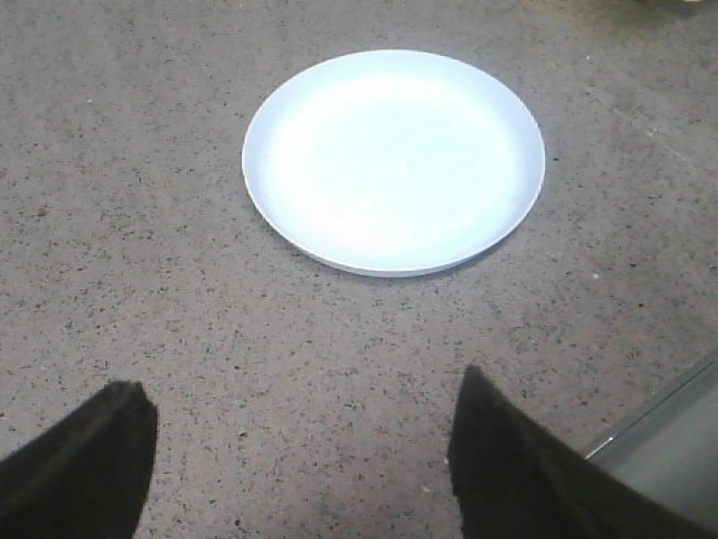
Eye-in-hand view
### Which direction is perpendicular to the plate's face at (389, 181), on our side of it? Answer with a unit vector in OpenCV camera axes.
x=0.01, y=-0.56, z=-0.83

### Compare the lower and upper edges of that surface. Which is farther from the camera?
the upper edge

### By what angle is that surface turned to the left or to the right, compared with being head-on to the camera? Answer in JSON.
{"direction": "right", "degrees": 4}

